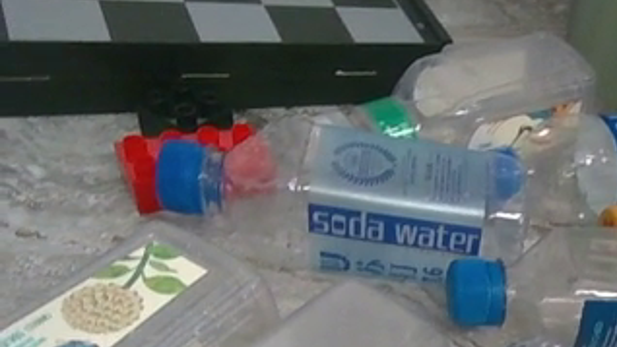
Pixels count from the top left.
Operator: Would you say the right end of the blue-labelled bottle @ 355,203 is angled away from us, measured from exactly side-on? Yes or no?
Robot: No
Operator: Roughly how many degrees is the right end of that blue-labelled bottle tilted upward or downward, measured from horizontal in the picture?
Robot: 6 deg down
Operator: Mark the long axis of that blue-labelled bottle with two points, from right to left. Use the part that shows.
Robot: 525,221 and 158,183
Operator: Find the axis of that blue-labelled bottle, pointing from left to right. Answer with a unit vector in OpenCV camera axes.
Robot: [0.96, 0.06, -0.26]
